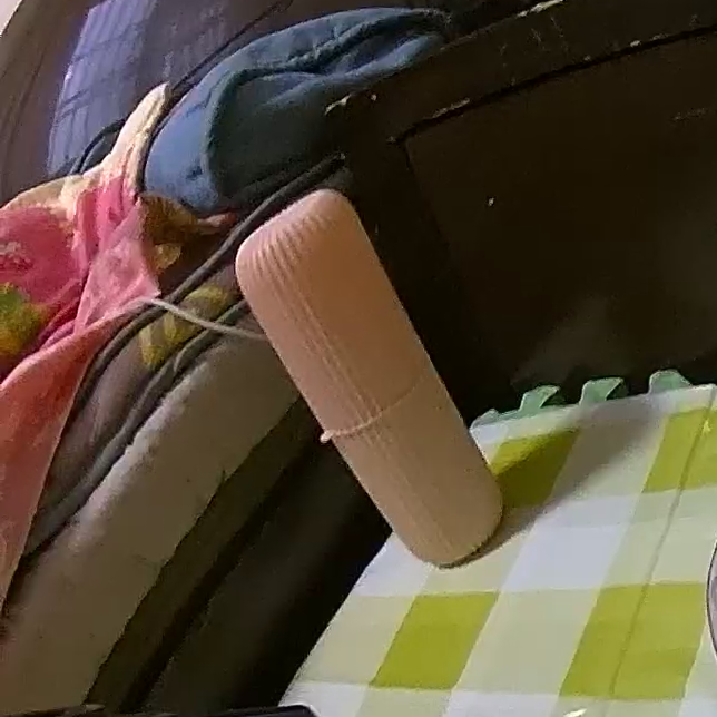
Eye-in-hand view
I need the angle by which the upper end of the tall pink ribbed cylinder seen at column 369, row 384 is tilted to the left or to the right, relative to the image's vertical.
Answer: Left by 30°
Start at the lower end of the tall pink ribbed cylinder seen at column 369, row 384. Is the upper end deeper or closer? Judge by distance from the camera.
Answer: Closer
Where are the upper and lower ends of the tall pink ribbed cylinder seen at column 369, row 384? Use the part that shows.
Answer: column 278, row 213 and column 473, row 552
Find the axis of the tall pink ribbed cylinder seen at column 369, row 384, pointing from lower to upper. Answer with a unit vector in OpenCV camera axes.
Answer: x=-0.51, y=-0.80, z=-0.31
